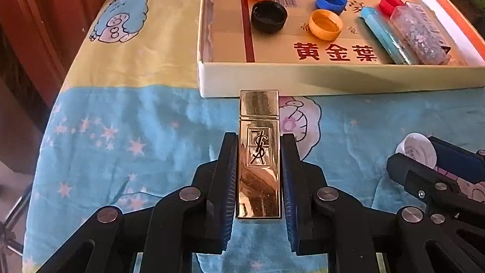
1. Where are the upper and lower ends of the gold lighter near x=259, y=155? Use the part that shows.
x=259, y=90 and x=259, y=219
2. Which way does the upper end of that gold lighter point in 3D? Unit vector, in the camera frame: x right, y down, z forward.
x=0.02, y=-0.96, z=0.27
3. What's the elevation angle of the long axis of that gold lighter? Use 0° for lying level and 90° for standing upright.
13 degrees
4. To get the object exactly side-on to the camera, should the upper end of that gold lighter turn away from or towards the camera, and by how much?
Turn it 13 degrees towards the camera
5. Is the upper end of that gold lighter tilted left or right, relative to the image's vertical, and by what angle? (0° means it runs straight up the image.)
0 degrees
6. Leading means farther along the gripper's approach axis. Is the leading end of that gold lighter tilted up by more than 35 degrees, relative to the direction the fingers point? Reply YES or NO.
YES
